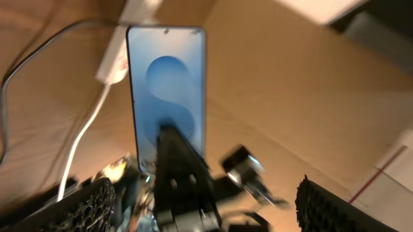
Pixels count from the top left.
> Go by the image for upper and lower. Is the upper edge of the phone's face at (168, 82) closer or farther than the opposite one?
closer
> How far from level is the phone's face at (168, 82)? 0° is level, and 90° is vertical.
67°
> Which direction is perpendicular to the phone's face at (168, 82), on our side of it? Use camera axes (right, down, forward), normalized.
(0.16, 0.35, -0.92)
